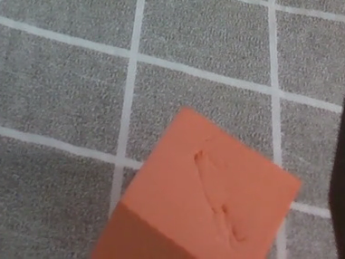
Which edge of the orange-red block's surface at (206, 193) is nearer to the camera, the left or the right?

left

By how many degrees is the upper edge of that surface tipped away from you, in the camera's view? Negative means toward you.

30

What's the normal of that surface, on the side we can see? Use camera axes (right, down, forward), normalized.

(0.27, -0.53, -0.80)

